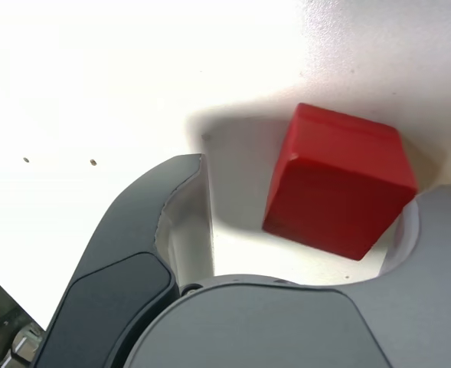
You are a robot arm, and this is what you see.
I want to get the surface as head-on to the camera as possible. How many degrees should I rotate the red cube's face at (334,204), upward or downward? Turn it 40 deg up
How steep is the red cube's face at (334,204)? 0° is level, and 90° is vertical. 2 deg
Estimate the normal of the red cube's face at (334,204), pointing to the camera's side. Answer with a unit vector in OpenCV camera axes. [-0.26, 0.60, -0.76]
